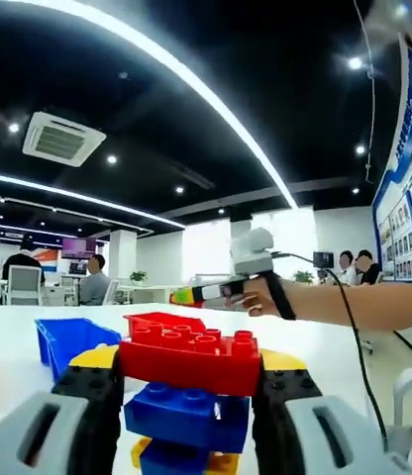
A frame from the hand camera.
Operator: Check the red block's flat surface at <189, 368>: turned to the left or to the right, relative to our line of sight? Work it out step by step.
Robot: Normal (right, down, forward): [-0.12, -0.21, -0.97]
Result: To the left
